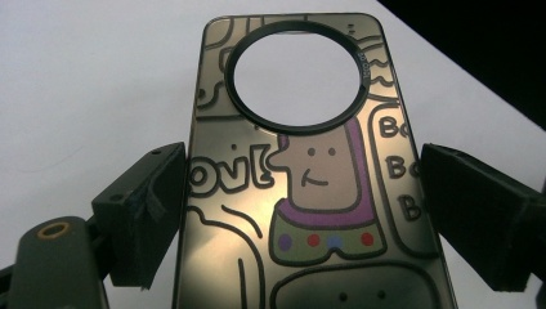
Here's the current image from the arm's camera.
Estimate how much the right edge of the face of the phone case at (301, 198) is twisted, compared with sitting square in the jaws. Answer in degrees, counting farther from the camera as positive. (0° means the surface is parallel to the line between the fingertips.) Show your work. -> Normal (right, down, forward): x=-0.03, y=-0.41, z=-0.91
Line between the fingertips: x=1.00, y=0.00, z=0.00
Result: -2
